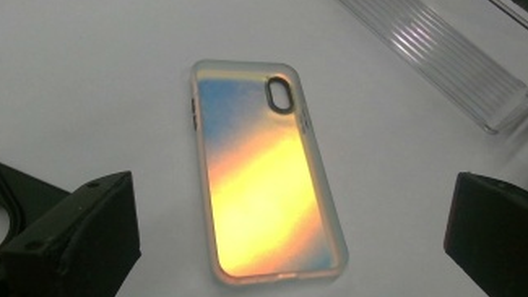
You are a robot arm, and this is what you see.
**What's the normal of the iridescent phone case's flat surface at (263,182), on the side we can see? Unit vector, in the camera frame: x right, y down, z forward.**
[0.25, -0.55, -0.79]

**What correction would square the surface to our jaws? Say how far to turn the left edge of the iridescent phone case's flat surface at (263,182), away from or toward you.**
turn it away from me by 13 deg

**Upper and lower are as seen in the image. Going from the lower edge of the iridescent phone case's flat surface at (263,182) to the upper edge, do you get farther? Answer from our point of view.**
yes

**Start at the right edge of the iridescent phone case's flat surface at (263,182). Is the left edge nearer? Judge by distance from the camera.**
yes

